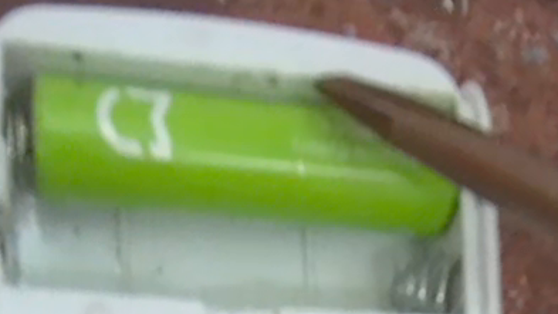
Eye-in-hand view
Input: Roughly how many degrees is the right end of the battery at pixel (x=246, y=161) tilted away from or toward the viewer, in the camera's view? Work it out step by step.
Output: Ends: right (x=459, y=194); left (x=26, y=127)
Axis, left to right (right, down, forward): x=0.98, y=0.13, z=0.14
Result: away from the viewer by 6°
